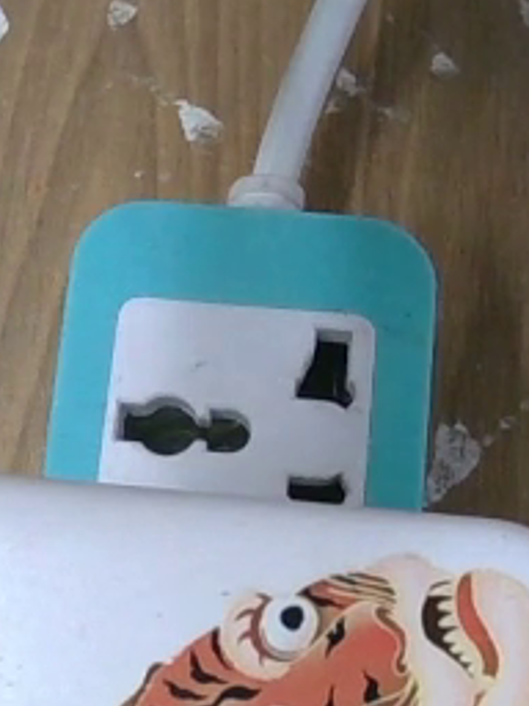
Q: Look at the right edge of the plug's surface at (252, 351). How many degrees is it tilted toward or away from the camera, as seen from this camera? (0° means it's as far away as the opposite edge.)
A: 1 degree toward
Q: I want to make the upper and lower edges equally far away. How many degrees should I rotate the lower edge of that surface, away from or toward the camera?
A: turn it 18 degrees away from the camera
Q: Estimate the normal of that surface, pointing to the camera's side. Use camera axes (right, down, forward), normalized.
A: [0.00, -0.30, -0.95]
